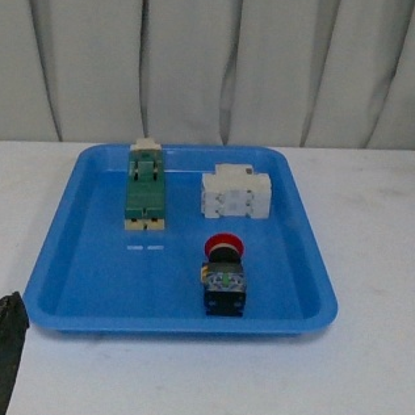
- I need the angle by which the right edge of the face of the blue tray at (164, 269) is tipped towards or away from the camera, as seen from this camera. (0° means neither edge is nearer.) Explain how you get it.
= Normal (right, down, forward): (0.04, -0.84, -0.55)
Result: 0°
